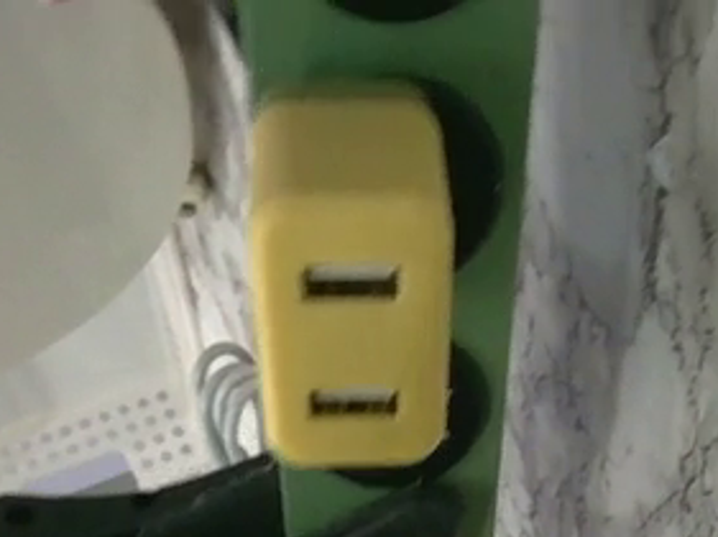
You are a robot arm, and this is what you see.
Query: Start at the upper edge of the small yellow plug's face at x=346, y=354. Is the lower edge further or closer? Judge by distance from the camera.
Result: Further
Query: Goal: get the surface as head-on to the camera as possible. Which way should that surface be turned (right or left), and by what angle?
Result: Turn it 1 degree left
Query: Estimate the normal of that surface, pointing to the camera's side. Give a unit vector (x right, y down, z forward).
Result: [0.03, 0.43, -0.90]
